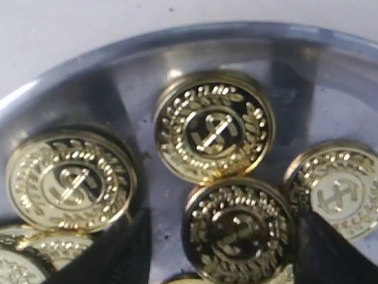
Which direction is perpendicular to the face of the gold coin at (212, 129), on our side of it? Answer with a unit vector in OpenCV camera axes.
(-0.01, 0.38, -0.93)
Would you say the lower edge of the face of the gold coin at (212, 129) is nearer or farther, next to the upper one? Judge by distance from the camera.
Farther.
